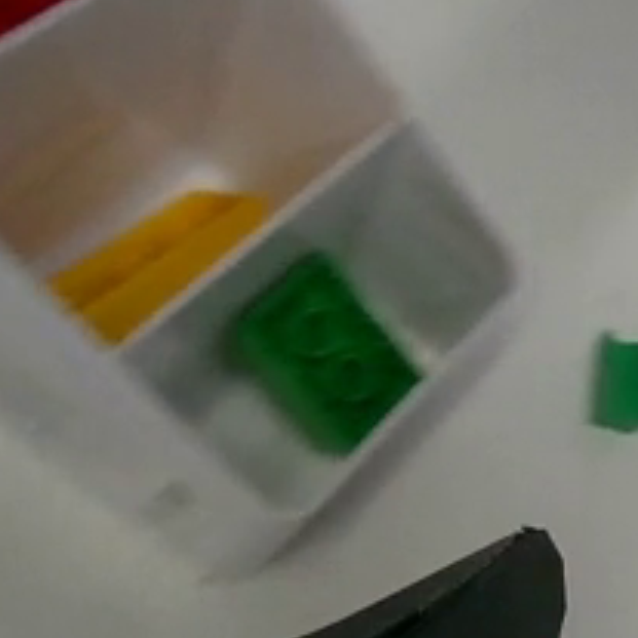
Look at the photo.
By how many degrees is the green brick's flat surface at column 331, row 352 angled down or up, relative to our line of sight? Down by 2 degrees.
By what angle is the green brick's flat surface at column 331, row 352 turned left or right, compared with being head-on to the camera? Right by 28 degrees.
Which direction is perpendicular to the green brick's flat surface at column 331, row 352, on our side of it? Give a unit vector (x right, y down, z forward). (0.46, 0.01, -0.89)
